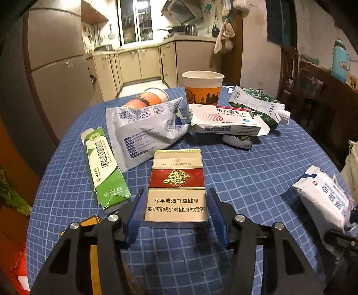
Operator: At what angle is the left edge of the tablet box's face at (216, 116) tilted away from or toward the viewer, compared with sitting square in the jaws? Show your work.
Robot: Normal (right, down, forward): (0.02, -0.70, -0.71)
Line between the fingertips: (1.00, 0.01, 0.03)
Result: 0°
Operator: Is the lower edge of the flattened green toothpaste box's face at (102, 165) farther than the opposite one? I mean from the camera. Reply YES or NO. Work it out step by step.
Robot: Normal (right, down, forward): (-0.04, -0.76, -0.65)
Result: NO
